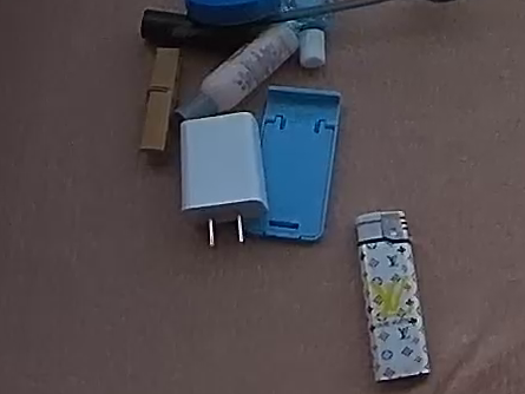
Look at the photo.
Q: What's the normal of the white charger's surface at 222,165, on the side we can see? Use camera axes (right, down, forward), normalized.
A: (-0.12, -0.35, -0.93)
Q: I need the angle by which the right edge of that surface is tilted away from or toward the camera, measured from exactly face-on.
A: 10 deg toward the camera
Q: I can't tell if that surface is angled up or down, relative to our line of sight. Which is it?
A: up
